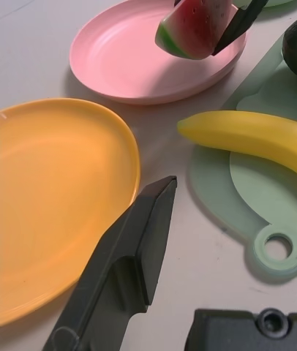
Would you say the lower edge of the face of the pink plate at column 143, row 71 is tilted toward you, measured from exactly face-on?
Yes.
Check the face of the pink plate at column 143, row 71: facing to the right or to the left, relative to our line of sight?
To the left.
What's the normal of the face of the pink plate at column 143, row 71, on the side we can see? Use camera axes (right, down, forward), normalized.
[-0.30, -0.52, -0.80]
